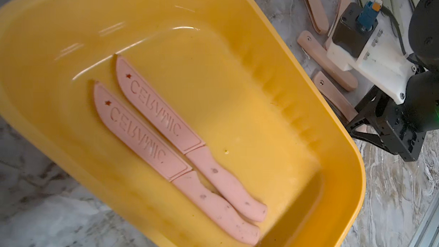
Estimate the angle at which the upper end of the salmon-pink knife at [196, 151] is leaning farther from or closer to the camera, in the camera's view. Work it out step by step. Ends: upper [109, 60]; lower [262, 221]
Axis, lower to upper (right, down, forward): x=-0.64, y=-0.76, z=0.09
Result: farther from the camera by 4 degrees
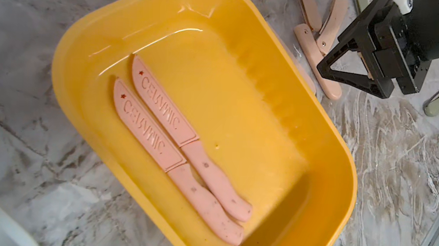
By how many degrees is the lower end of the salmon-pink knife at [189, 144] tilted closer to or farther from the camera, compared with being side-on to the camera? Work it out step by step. Ends: lower [246, 221]; upper [127, 59]
Axis, upper to lower (right, down, forward): x=0.59, y=0.81, z=0.01
Result: 0 degrees
